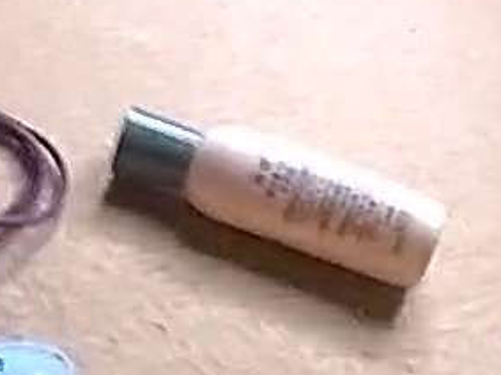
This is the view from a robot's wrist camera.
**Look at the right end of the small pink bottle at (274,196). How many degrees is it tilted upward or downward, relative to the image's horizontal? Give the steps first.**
Ends: right (434,257); left (114,140)
Result: Down by 20°.

